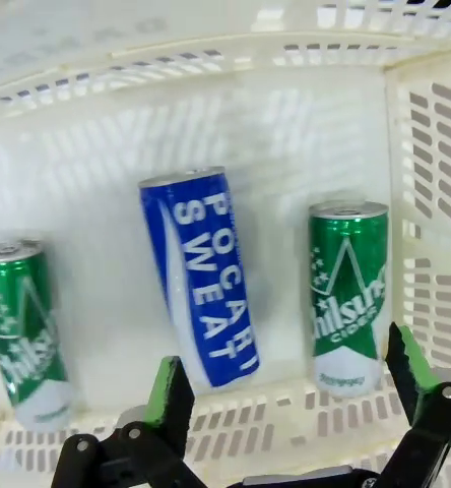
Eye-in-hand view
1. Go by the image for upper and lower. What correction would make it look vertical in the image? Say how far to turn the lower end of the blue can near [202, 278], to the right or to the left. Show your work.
Ends: lower [225, 384]; upper [183, 172]
Result: Turn it to the left by 11 degrees
